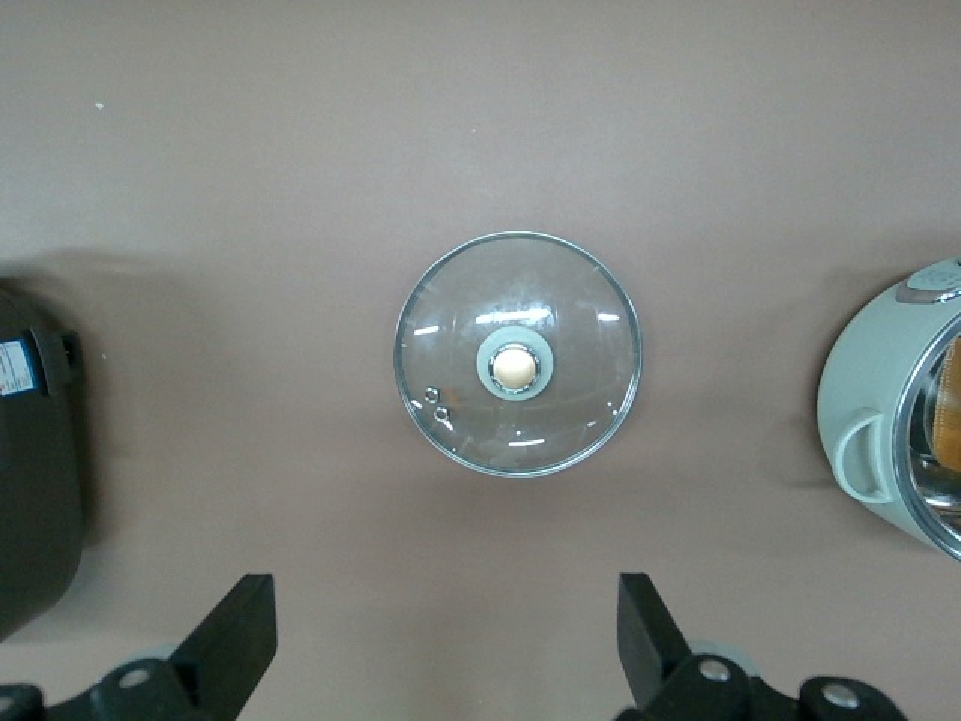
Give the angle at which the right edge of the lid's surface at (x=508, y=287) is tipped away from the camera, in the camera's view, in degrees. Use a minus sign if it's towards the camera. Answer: -1
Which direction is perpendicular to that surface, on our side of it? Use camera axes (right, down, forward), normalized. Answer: [-0.07, 0.16, -0.99]
